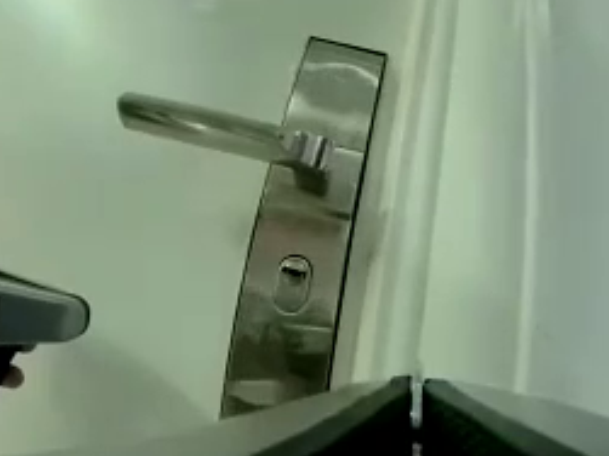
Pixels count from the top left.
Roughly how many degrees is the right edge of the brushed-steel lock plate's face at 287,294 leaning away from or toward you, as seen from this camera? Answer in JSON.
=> {"direction": "toward", "degrees": 7}
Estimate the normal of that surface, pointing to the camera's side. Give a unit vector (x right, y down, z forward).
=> [-0.07, -0.19, -0.98]
